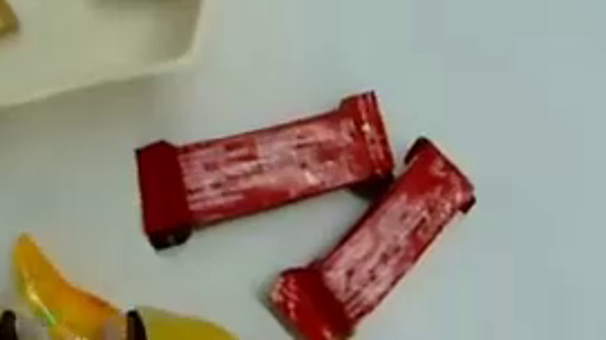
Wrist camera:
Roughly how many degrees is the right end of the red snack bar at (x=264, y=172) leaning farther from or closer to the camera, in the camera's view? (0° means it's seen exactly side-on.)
farther by 17°
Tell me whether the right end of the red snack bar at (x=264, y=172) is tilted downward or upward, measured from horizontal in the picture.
up
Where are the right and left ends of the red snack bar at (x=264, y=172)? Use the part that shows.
(x=387, y=134) and (x=138, y=204)
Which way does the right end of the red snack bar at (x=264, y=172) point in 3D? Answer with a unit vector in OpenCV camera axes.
x=0.90, y=-0.25, z=0.35
